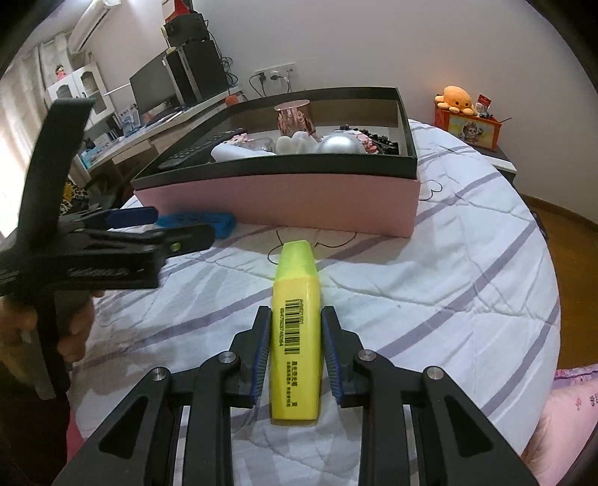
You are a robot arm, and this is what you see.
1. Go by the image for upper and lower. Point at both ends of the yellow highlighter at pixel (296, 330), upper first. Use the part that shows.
(297, 240) and (294, 419)
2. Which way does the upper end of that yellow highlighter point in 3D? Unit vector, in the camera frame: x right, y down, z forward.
[0.01, -0.78, 0.62]
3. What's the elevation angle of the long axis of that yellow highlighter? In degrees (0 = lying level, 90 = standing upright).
5°.
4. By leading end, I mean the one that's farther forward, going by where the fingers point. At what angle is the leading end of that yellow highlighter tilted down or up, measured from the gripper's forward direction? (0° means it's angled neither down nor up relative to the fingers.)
40° up.
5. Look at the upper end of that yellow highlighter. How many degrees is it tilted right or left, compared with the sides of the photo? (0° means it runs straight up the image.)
1° right.
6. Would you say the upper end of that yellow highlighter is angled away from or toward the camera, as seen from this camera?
Away from the camera.
